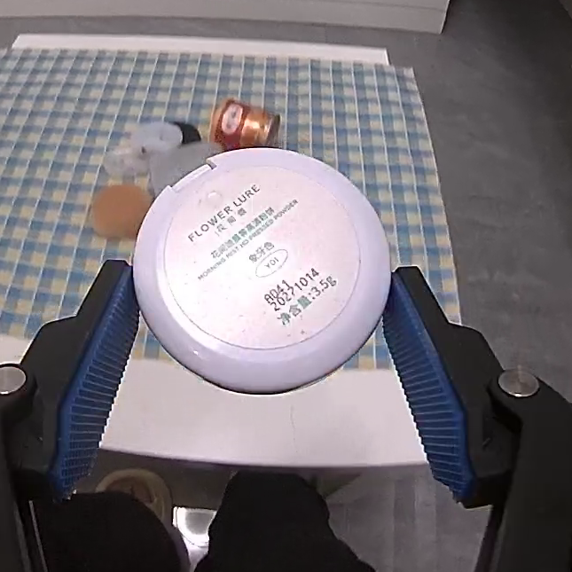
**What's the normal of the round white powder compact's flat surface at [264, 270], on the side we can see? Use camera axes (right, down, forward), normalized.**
x=0.05, y=-0.26, z=-0.97

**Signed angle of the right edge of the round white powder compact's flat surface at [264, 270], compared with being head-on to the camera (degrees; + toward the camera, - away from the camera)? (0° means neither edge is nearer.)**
-1

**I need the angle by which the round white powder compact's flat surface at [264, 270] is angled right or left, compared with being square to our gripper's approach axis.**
Left by 1°.

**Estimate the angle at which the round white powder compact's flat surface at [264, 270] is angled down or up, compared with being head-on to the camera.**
Up by 17°.

